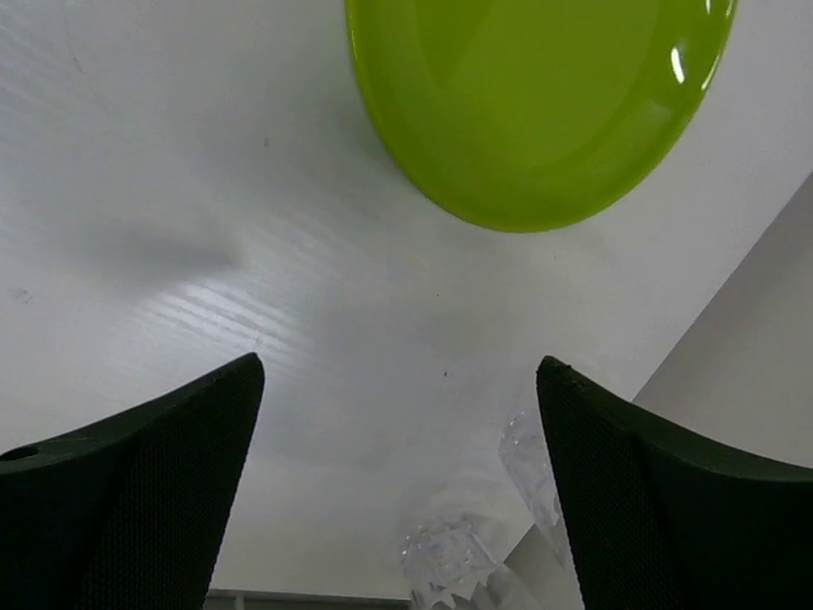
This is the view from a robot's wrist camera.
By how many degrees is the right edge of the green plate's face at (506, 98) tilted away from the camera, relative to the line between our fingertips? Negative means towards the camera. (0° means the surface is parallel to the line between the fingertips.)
23
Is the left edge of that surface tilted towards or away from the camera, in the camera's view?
Towards the camera
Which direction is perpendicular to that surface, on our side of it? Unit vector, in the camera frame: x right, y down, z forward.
[0.36, 0.40, -0.84]
